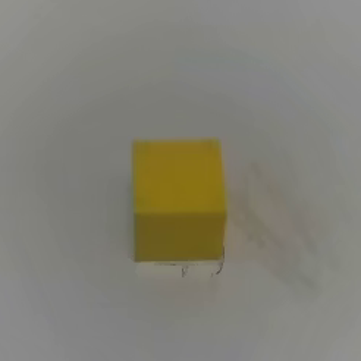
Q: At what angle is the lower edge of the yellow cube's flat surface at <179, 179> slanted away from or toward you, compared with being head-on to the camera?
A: toward by 35 degrees
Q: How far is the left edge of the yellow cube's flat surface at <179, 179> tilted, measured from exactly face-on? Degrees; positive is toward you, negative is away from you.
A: 2
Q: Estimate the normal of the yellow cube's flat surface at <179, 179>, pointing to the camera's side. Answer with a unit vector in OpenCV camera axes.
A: (0.03, -0.58, -0.82)
